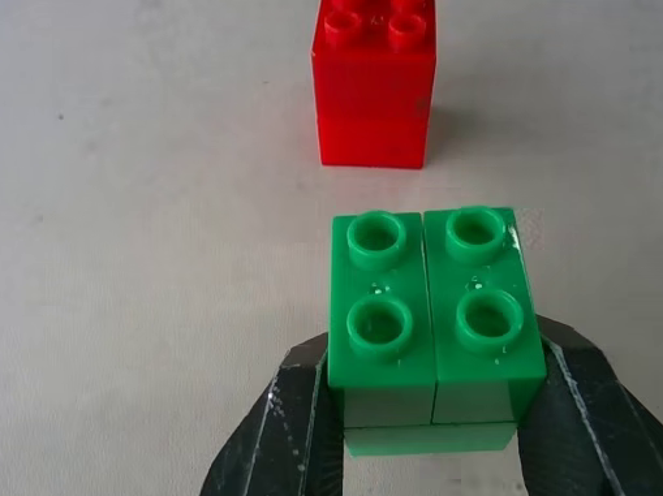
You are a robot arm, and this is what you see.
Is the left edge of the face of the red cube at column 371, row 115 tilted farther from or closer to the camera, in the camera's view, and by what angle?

5 degrees farther.

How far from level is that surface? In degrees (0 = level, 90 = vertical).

77 degrees.

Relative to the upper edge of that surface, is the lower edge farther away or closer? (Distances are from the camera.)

Farther away.

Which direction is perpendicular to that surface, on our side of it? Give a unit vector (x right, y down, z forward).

x=-0.14, y=0.66, z=-0.73

